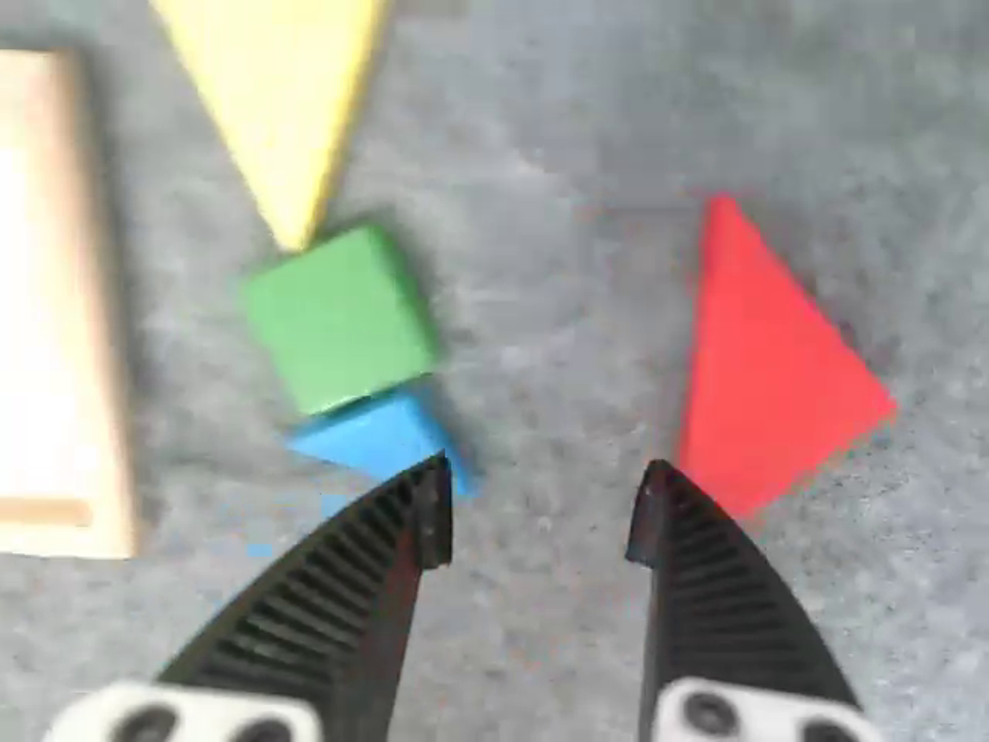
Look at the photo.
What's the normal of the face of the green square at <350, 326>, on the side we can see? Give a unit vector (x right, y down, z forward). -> x=-0.09, y=0.28, z=-0.95
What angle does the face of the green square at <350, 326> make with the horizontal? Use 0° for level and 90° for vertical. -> 7°
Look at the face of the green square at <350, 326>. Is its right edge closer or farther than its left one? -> closer
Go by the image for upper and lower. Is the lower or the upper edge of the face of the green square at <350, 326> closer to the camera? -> the upper edge
